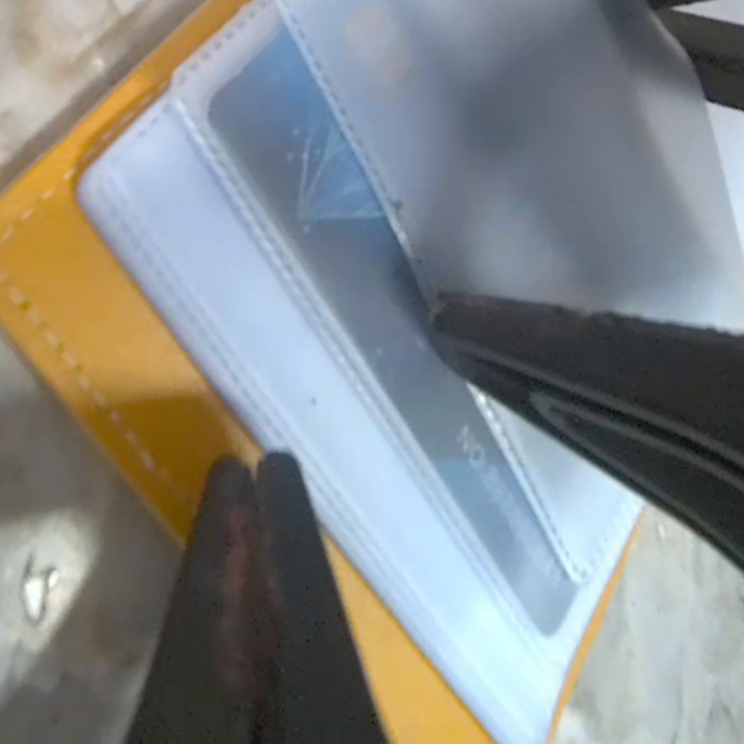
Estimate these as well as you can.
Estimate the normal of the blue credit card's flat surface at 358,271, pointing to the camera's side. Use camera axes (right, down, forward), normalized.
[0.59, 0.15, -0.79]
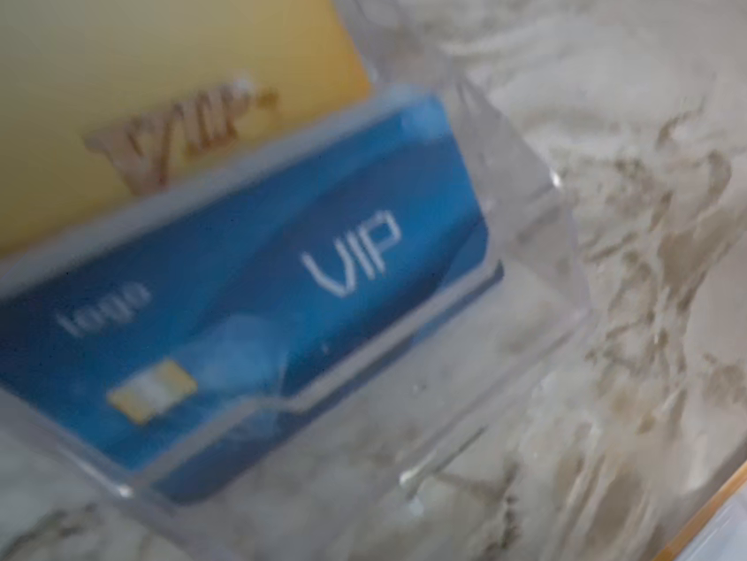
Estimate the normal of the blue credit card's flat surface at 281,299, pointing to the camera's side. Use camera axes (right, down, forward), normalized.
[0.55, 0.39, -0.74]
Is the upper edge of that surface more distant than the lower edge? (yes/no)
No.
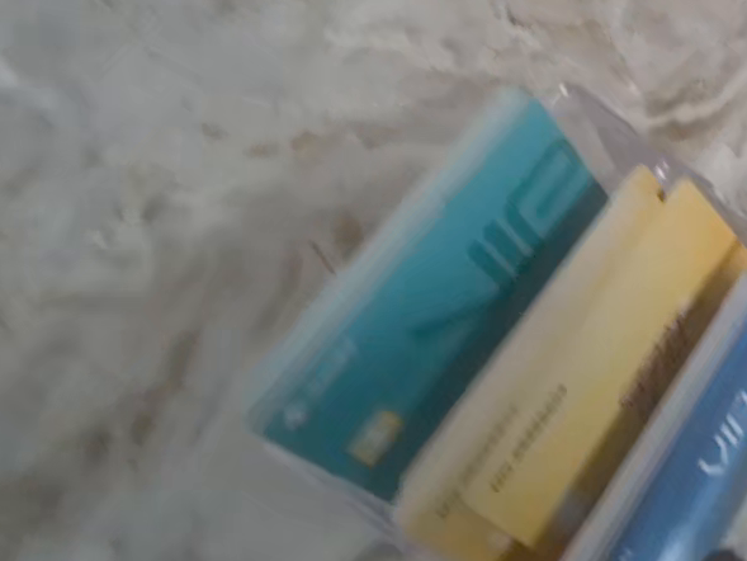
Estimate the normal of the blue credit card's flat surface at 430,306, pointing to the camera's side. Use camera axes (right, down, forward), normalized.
[0.53, 0.35, -0.77]
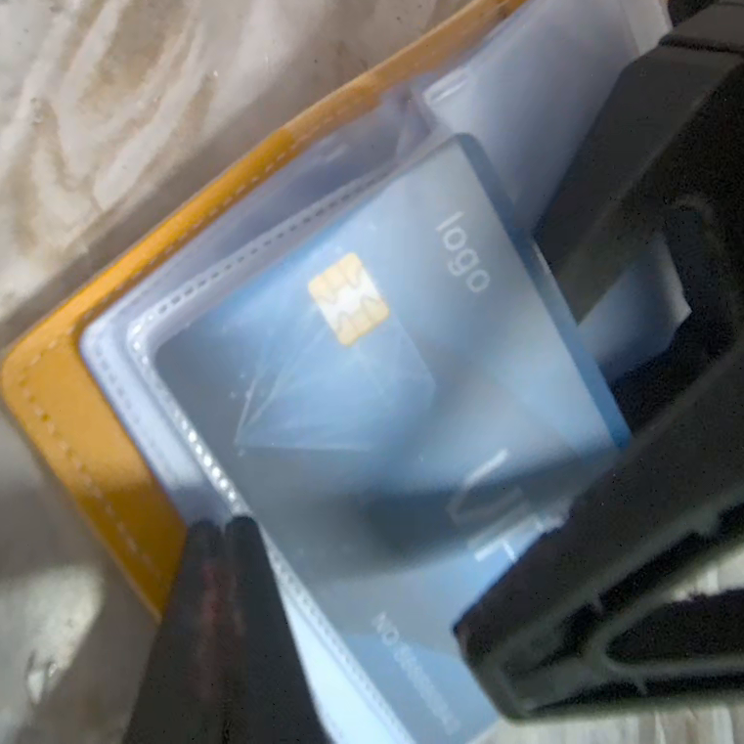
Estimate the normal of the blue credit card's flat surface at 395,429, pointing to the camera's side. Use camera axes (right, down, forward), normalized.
[0.30, 0.40, -0.86]
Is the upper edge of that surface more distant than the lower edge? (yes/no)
No.
